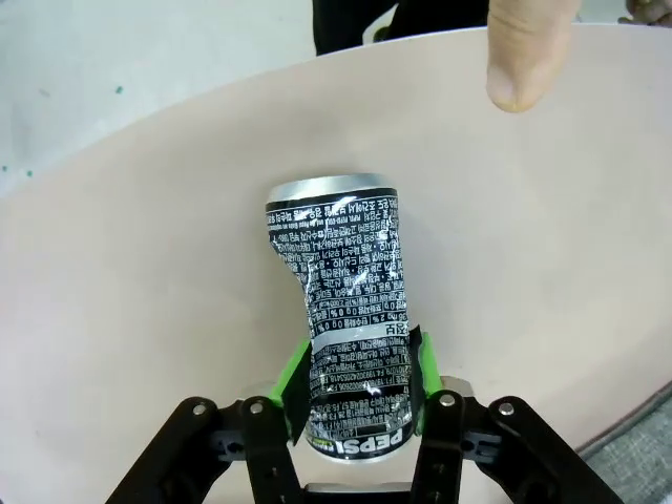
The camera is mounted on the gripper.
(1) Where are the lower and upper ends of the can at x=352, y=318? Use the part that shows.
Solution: x=368, y=460 and x=336, y=175
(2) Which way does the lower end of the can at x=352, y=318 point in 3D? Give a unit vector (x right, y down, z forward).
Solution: x=0.11, y=0.99, z=0.10
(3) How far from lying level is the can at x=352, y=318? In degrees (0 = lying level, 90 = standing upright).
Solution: 3°
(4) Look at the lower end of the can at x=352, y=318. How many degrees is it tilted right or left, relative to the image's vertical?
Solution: 6° right
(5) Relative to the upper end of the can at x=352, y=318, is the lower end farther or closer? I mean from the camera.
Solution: Farther
